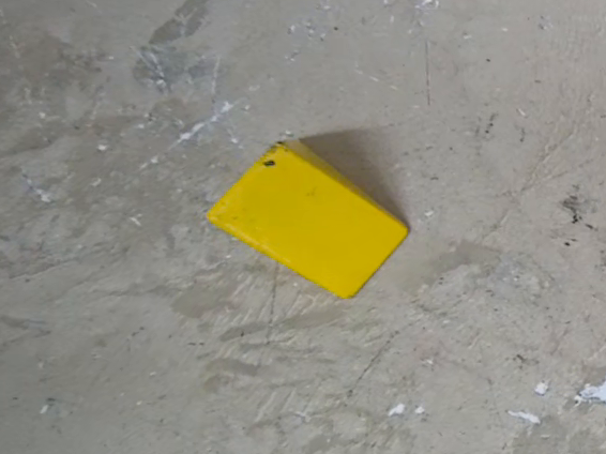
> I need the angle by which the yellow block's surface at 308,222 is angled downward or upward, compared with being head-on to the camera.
7 degrees downward
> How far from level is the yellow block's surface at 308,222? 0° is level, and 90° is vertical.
45 degrees
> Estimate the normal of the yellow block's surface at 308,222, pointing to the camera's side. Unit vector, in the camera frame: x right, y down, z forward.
x=-0.13, y=0.13, z=-0.98
